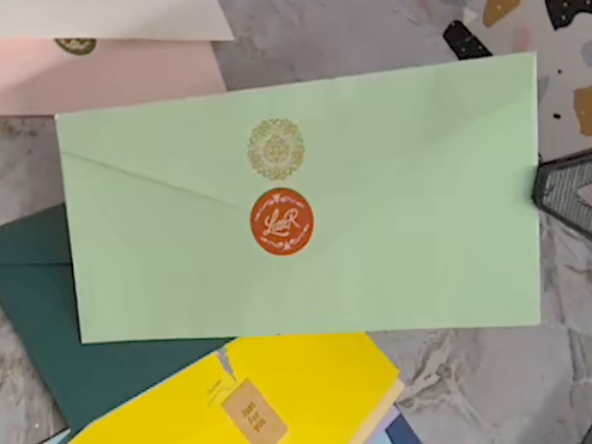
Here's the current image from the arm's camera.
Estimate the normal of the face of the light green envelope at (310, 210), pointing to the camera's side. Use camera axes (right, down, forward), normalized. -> [0.03, 0.11, -0.99]
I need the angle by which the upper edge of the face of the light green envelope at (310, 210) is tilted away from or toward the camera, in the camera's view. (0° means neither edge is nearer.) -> 5 degrees toward.
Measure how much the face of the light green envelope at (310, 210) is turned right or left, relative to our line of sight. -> 3 degrees right.
